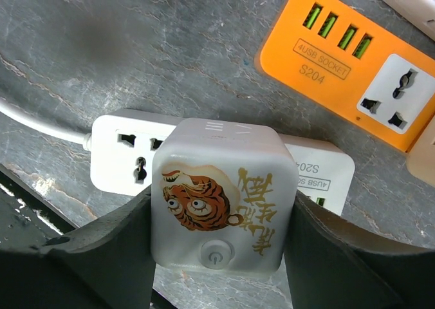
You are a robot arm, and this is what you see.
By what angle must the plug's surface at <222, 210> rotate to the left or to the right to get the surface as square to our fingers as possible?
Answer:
turn it to the left by 1 degree
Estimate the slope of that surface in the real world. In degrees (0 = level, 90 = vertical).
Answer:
2 degrees
